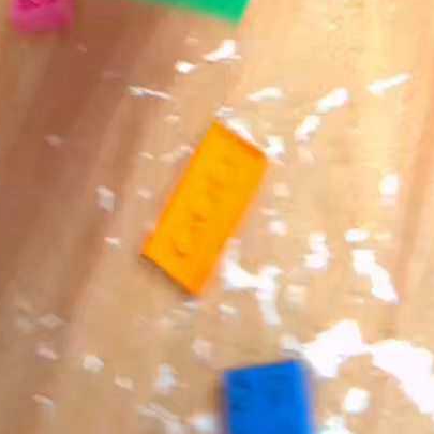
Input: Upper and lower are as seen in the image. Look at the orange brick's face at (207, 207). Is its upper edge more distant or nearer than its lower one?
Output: more distant
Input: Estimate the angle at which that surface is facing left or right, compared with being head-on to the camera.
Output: 15° left
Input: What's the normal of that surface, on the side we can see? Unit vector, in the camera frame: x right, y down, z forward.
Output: (-0.24, -0.26, -0.94)
